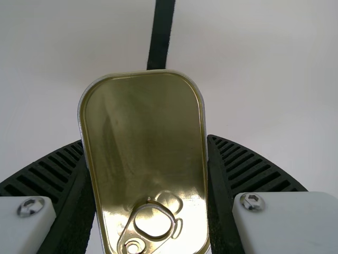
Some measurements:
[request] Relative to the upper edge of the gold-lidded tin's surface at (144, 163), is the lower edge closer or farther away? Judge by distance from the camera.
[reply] Farther away
